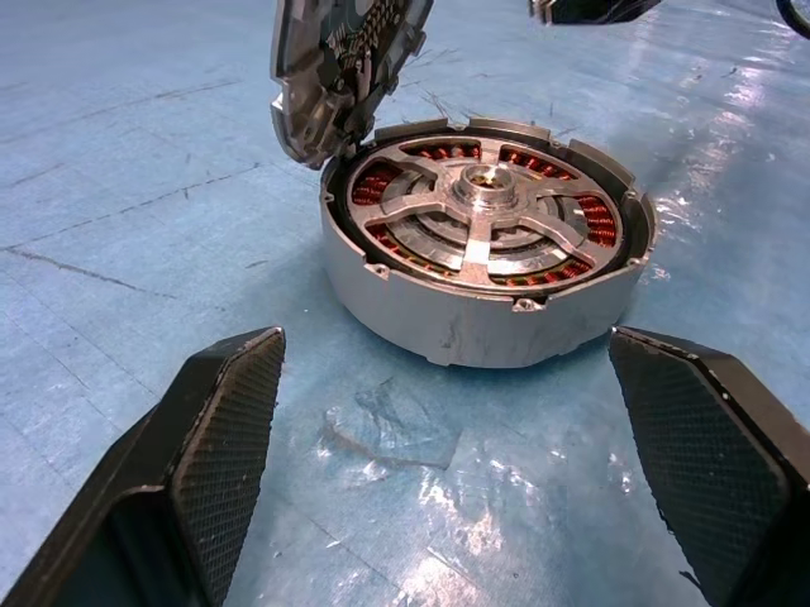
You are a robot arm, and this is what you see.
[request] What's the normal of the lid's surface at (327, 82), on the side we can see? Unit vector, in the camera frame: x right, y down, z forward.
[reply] (0.88, 0.42, -0.24)
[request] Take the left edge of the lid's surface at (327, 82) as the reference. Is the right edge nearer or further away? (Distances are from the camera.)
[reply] further away
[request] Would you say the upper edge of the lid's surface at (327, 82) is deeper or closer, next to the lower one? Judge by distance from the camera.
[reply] closer
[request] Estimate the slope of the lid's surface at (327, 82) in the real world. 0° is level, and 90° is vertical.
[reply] 85 degrees
